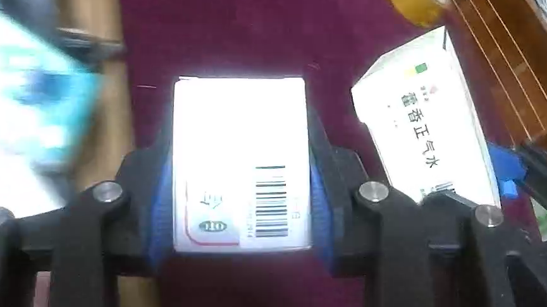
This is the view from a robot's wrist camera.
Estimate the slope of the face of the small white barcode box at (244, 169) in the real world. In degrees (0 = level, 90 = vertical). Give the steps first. Normal (right, down, forward): [0.15, -0.12, -0.98]
Up: [0.54, -0.36, -0.76]
Result: 30 deg
